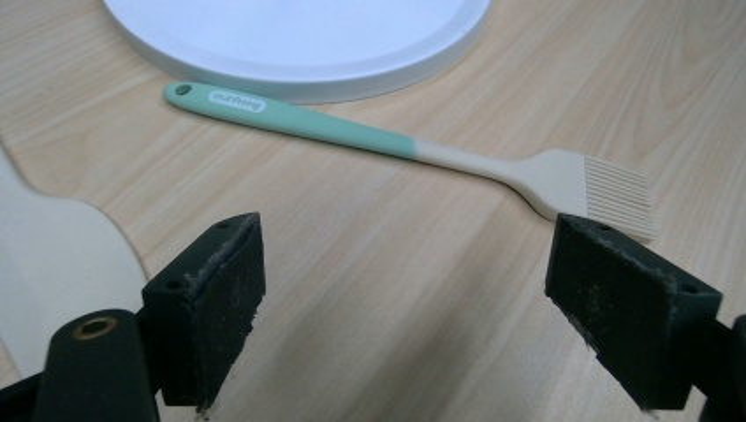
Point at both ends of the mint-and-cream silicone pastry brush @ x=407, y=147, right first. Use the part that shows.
x=665, y=209 and x=164, y=90
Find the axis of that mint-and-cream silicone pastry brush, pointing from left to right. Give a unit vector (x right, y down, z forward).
x=0.97, y=0.24, z=-0.06
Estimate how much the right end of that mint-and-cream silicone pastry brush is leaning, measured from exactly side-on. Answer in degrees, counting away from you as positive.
-1
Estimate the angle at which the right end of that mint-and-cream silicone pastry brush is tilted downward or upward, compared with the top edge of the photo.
13 deg down.
